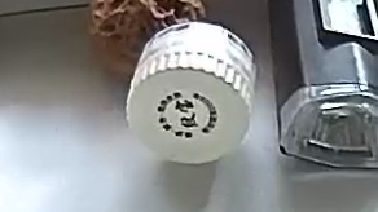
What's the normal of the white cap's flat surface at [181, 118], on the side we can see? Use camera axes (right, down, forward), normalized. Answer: [-0.12, 0.58, -0.81]
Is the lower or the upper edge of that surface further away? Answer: Lower.
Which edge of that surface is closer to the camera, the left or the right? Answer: Right.
